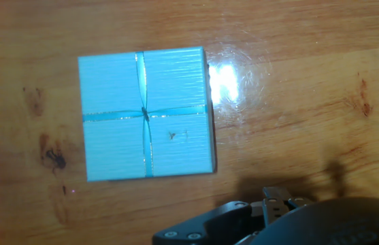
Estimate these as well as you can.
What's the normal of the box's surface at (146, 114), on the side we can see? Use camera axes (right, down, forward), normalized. (-0.14, 0.00, -0.99)
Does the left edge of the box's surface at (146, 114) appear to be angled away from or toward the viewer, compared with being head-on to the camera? away
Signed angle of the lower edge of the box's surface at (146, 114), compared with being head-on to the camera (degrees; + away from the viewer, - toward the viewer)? -1
